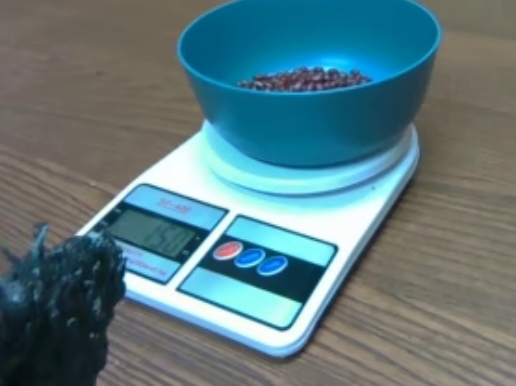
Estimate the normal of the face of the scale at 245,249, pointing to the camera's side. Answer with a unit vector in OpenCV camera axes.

x=-0.17, y=-0.71, z=-0.68

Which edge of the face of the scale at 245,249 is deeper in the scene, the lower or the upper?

the upper edge

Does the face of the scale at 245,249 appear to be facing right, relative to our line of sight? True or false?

false

